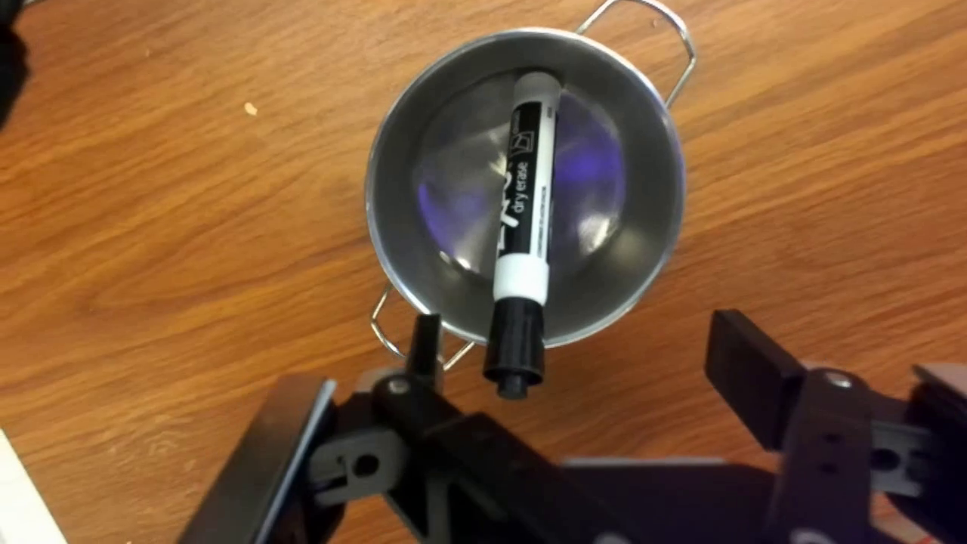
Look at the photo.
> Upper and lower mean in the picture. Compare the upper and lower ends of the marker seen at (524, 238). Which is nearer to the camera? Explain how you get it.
Ends: lower (513, 399); upper (535, 71)
Axis, upper to lower (right, down, forward): (-0.09, 0.95, -0.31)
Result: the lower end
